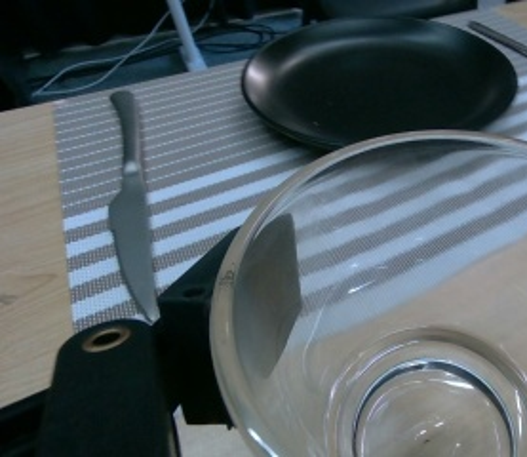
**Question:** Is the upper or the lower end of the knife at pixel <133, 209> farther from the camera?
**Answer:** Upper.

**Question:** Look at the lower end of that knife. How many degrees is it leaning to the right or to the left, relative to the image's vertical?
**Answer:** Right by 3 deg.

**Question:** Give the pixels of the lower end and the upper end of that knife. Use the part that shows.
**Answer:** <139, 323> and <128, 92>

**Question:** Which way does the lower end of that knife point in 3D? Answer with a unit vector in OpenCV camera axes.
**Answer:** [0.21, 0.70, -0.68]

